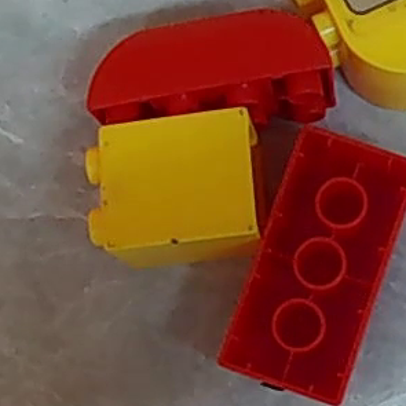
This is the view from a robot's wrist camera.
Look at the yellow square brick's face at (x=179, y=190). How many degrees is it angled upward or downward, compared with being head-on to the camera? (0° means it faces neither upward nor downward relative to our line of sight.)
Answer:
12 degrees up.
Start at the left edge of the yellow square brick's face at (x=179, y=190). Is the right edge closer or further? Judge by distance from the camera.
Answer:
Closer.
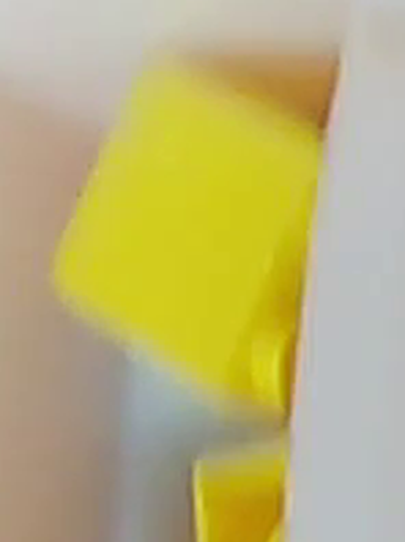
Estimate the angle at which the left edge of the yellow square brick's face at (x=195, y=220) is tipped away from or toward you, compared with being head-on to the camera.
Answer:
43 degrees away.
